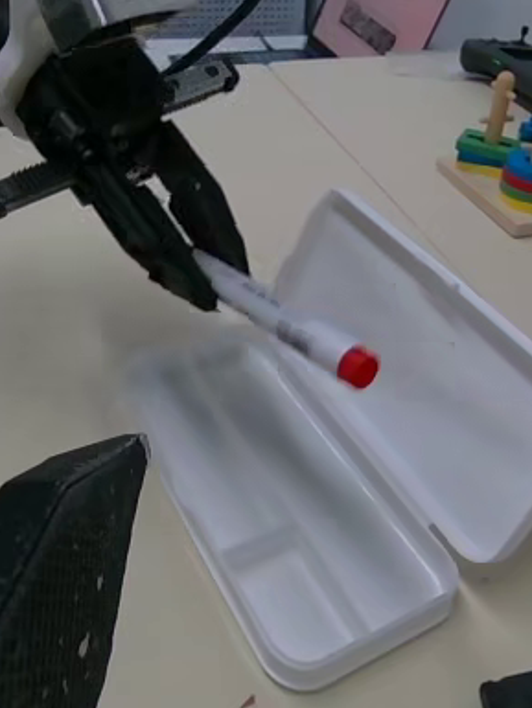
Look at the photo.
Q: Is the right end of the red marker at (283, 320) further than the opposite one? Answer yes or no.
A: no
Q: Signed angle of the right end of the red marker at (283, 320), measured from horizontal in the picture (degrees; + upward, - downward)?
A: -33
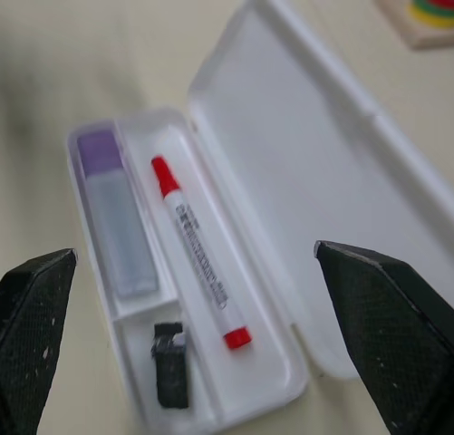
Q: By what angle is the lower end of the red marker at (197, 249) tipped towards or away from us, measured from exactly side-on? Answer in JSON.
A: {"direction": "towards", "degrees": 15}
